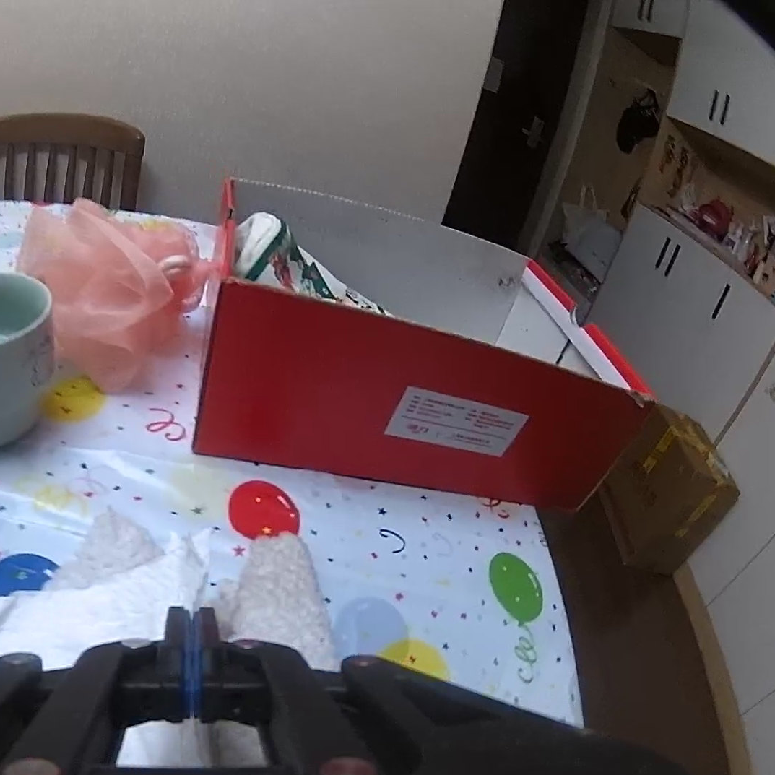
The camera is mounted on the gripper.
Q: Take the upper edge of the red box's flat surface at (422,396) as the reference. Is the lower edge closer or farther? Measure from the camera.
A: farther
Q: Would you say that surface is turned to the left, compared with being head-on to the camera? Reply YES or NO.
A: NO
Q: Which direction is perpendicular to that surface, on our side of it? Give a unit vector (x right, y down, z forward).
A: [0.16, 0.63, -0.76]
